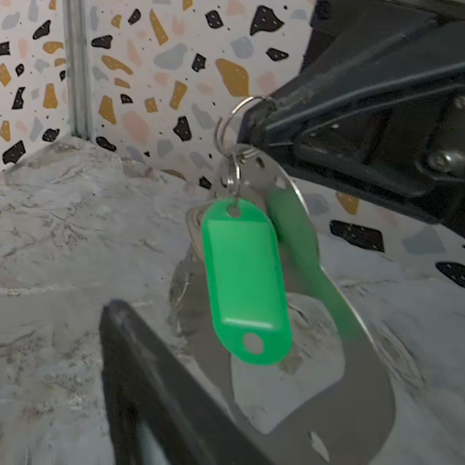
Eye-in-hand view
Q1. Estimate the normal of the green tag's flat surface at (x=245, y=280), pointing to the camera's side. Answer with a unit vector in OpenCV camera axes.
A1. [0.18, -0.26, -0.95]

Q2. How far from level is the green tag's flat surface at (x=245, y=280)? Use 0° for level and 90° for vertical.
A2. 39 degrees

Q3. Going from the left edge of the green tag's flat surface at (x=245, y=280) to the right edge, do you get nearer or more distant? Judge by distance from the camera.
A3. more distant

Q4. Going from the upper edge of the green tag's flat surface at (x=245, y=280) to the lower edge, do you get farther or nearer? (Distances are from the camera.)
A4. nearer

